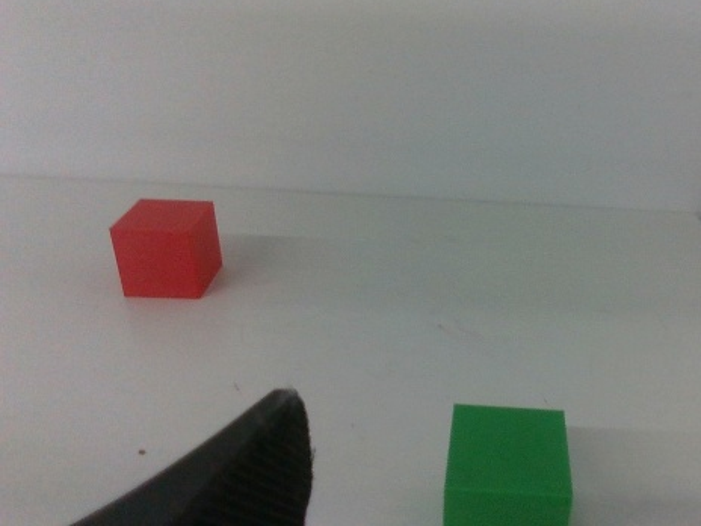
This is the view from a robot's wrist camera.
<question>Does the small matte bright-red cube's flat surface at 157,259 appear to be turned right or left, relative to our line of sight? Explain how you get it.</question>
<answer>Normal (right, down, forward): [-0.08, 0.48, -0.87]
Result: Left</answer>
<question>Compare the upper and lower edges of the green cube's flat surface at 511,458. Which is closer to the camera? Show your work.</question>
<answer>Normal (right, down, forward): [-0.04, -0.87, -0.49]
Result: Lower</answer>
